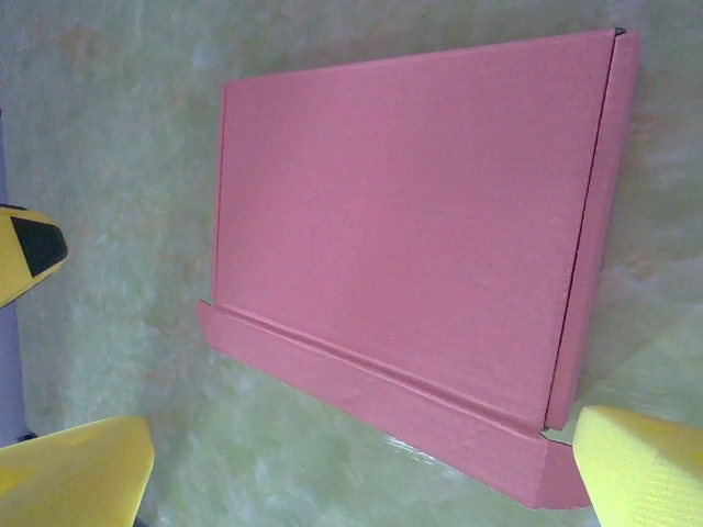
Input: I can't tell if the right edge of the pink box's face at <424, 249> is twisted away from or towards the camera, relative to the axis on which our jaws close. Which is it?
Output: towards
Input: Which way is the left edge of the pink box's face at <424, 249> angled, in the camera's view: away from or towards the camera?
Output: away
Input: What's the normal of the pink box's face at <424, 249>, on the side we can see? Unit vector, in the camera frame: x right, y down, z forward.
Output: x=-0.63, y=0.04, z=-0.78
